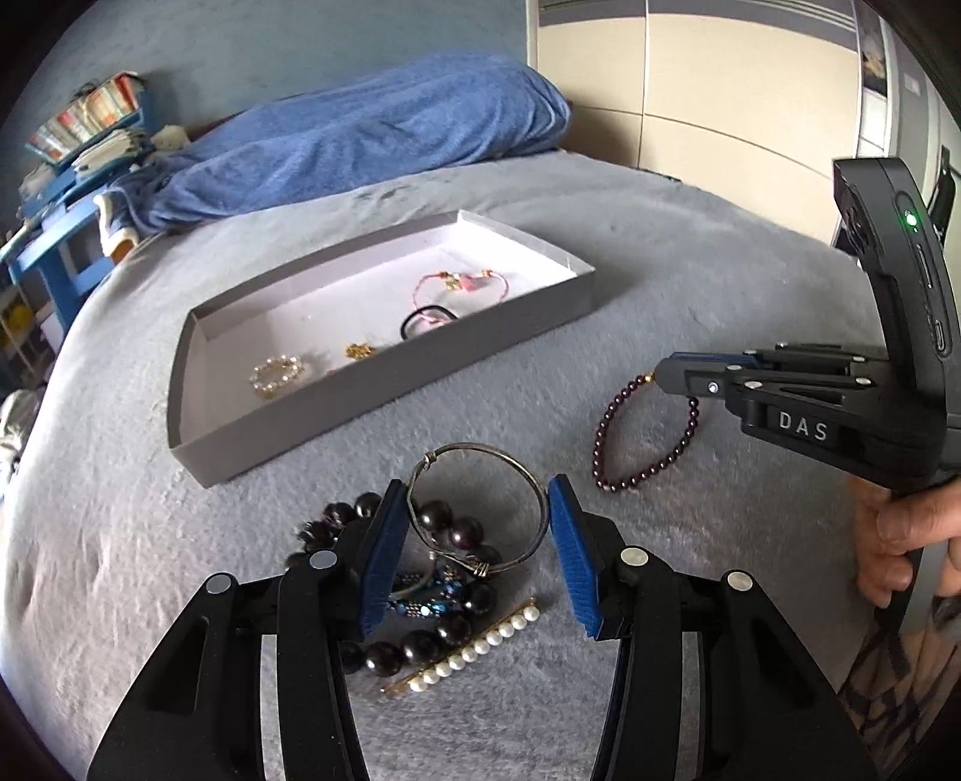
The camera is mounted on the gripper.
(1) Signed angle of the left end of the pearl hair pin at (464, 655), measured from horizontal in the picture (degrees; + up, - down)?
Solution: -32
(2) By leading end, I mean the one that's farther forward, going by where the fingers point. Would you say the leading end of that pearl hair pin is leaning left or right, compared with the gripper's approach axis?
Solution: Right
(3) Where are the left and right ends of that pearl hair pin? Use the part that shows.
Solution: (386, 698) and (539, 604)
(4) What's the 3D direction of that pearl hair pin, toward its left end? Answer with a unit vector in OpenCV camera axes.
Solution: [-0.82, 0.45, -0.36]
